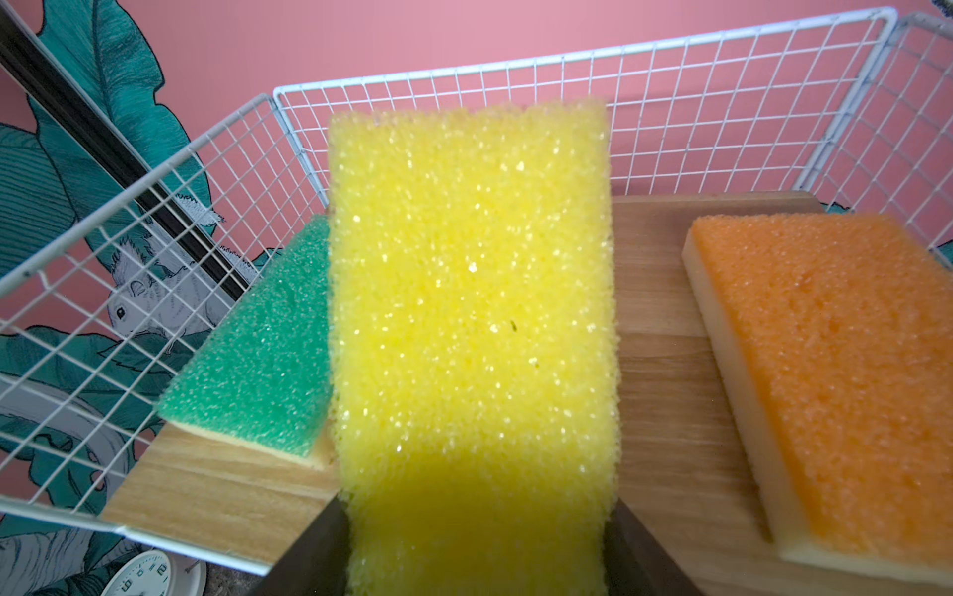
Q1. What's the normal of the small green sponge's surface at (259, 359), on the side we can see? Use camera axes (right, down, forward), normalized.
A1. (-0.11, -0.65, -0.75)

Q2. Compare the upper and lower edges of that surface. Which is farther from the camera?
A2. upper

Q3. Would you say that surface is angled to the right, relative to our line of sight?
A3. no

